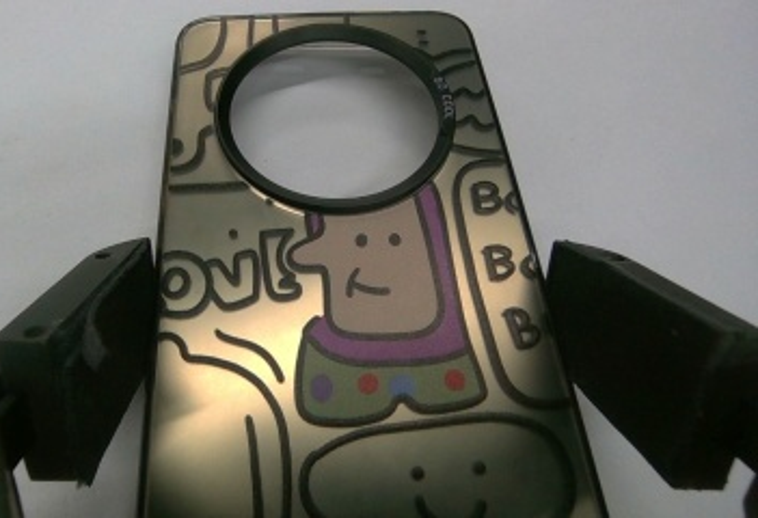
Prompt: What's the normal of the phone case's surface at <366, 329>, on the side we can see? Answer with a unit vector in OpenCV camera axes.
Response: (0.15, -0.40, -0.90)

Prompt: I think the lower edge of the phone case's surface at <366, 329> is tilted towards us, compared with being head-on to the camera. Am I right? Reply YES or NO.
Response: YES

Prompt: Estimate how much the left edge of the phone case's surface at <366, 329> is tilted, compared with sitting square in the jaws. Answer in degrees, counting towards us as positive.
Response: 0

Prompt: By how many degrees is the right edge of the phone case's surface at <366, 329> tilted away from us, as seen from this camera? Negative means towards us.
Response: 7

